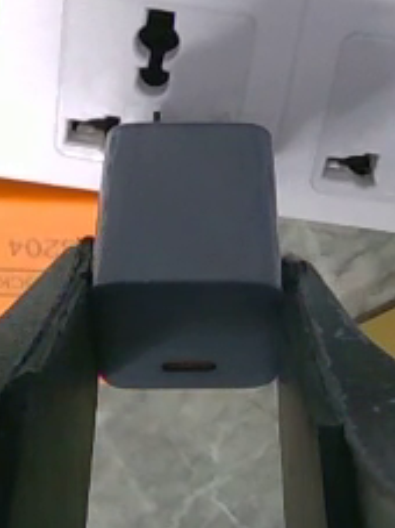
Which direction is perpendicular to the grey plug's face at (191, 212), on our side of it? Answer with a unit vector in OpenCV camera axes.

x=0.03, y=-0.66, z=-0.75

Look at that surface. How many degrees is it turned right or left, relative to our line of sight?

Right by 2°

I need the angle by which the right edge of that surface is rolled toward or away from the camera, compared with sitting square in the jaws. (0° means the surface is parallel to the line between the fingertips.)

Away by 3°

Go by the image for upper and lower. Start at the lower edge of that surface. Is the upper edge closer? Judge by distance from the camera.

No

